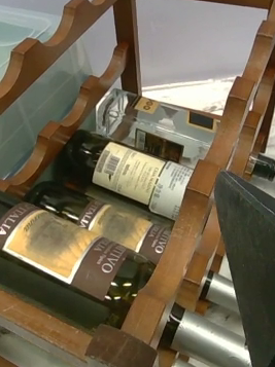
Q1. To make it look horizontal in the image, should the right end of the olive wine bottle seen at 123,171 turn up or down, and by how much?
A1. Turn it up by 21 deg.

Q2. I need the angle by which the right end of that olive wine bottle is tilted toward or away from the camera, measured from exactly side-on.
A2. Toward by 18 deg.

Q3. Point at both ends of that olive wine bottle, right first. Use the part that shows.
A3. 184,195 and 62,147

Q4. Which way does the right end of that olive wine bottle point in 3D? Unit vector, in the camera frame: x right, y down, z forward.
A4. (0.90, 0.35, -0.26)

